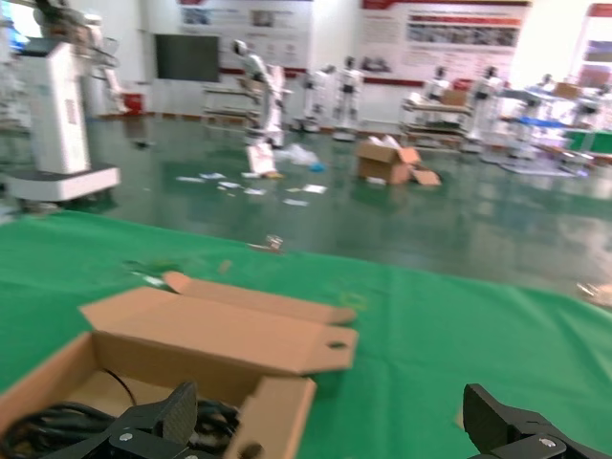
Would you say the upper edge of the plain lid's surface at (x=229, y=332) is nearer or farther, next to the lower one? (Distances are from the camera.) Farther
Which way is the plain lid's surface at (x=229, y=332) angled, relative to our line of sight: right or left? Right
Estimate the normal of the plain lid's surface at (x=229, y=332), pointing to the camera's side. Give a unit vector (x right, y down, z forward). [0.15, -0.99, -0.07]
